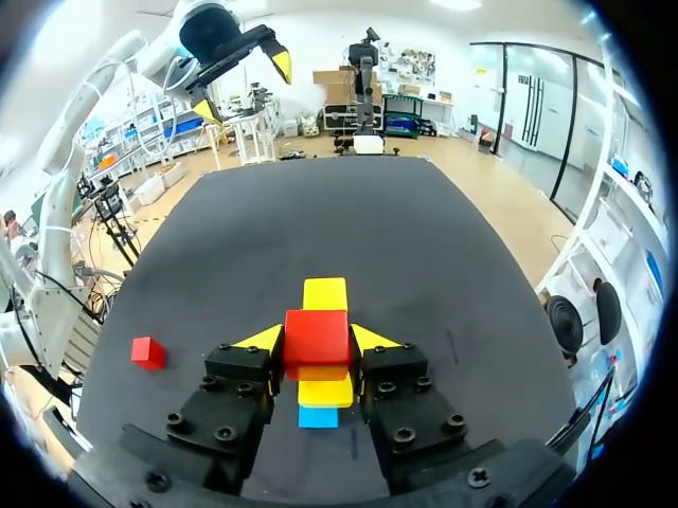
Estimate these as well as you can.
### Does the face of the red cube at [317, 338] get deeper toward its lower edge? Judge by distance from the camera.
No

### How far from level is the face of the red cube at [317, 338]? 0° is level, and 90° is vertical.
6°

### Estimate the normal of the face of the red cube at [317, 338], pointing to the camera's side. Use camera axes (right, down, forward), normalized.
[0.02, -0.78, -0.63]

